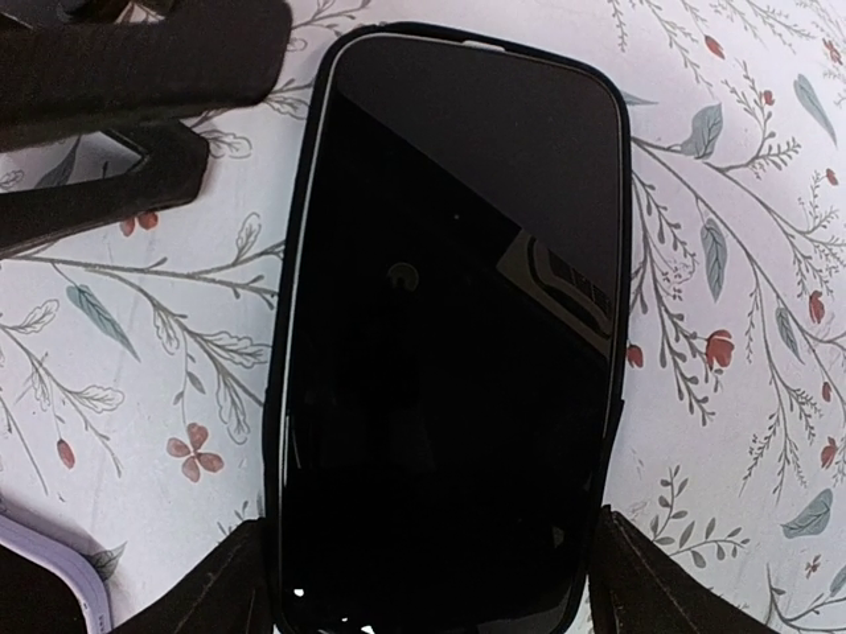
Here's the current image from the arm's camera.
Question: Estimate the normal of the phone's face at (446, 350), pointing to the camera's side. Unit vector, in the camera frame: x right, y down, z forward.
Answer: x=0.09, y=-0.02, z=-1.00

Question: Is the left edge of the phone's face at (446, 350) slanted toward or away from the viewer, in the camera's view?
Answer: toward

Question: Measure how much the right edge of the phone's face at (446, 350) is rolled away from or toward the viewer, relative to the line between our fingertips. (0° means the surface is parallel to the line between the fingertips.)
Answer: 6 deg away

